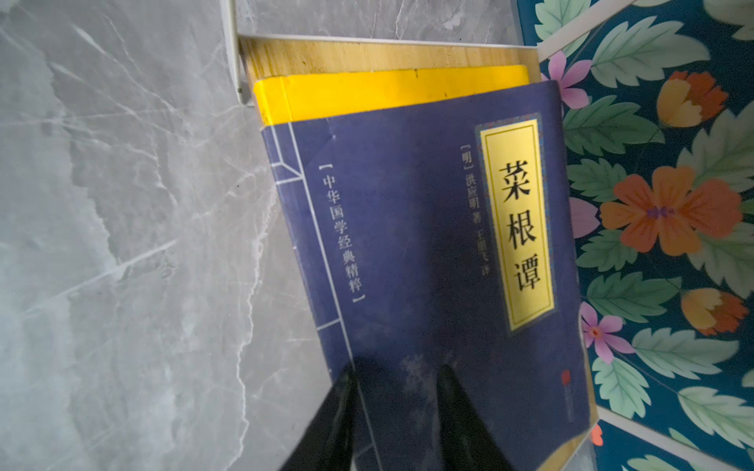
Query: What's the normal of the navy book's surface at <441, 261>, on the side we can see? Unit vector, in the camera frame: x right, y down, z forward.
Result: x=0.33, y=0.09, z=-0.94
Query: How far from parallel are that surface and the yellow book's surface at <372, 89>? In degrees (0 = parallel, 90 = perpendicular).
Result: 4 degrees
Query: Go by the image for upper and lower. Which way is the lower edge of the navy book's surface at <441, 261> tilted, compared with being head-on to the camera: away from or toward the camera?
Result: away
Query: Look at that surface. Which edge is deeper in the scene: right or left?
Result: right
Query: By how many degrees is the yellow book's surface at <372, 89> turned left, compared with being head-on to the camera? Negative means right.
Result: -24
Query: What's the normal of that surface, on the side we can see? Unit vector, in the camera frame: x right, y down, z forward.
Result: x=0.38, y=0.05, z=-0.92
